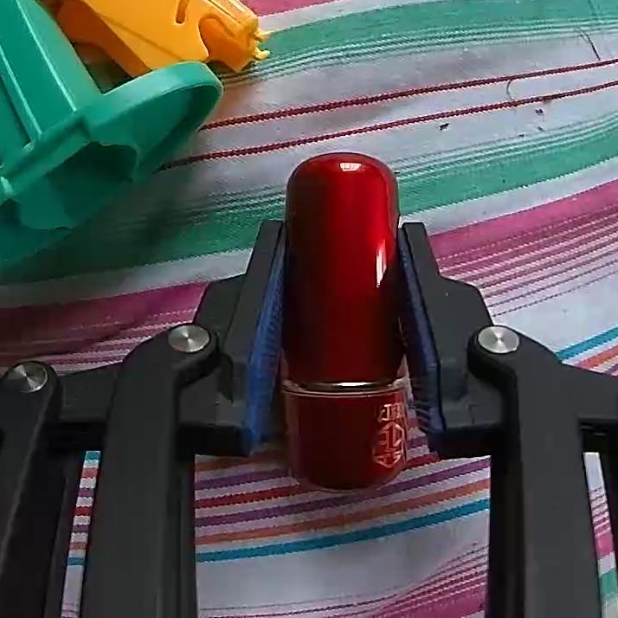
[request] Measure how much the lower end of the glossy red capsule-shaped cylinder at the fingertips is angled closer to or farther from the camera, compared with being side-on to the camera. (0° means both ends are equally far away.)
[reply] 0 deg
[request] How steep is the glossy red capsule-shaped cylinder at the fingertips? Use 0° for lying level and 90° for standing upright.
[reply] 3 deg
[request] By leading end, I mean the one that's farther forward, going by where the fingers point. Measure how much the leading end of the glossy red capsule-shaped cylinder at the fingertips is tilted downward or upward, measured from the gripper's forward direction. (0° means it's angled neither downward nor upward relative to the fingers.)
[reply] 51 deg upward
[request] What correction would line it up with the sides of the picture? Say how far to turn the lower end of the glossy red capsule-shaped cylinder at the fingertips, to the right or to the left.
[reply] turn it 1 deg to the left
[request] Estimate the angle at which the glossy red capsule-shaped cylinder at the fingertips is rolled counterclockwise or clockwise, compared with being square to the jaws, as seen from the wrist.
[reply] 1 deg counterclockwise
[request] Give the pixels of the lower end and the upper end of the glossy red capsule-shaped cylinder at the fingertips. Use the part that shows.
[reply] (344,488) and (339,153)
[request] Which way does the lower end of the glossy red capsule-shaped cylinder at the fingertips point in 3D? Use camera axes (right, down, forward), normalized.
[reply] x=0.00, y=1.00, z=-0.02
